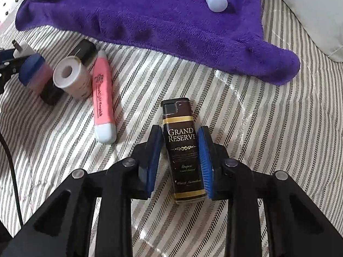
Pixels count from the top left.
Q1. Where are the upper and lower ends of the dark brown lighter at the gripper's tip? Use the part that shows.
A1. (174, 98) and (190, 201)

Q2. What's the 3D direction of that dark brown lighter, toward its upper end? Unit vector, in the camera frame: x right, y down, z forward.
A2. x=-0.13, y=-0.97, z=0.21

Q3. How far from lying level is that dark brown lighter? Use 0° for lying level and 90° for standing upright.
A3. 1°.

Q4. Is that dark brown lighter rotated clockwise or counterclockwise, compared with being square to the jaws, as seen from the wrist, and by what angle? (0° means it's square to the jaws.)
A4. Counterclockwise by 11°.

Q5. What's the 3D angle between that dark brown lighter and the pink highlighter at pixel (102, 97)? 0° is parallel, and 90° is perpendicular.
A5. 8°.

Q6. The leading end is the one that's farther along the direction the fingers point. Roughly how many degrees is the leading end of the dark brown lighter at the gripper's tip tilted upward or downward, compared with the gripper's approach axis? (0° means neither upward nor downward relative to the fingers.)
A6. Upward by 50°.

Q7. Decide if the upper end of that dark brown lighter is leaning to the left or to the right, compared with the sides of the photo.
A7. To the left.

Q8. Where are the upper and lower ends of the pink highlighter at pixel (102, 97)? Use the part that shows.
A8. (100, 50) and (108, 144)

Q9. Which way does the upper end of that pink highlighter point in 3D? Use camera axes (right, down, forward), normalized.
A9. x=-0.26, y=-0.94, z=0.21

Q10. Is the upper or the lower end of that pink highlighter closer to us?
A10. The lower end.

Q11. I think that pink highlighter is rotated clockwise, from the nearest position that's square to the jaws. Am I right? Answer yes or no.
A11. No.

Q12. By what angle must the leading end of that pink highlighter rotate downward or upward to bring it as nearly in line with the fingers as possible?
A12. Turn it downward by 50°.

